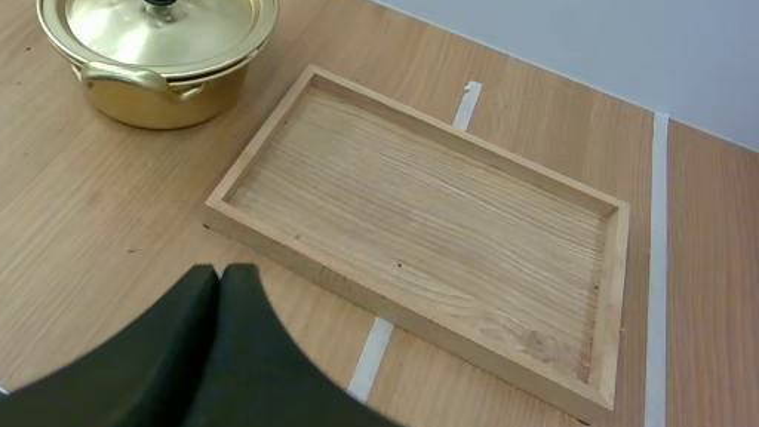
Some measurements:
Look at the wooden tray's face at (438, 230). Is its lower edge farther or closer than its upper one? Closer.
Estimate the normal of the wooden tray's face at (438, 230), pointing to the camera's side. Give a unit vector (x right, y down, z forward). (0.25, -0.54, -0.81)
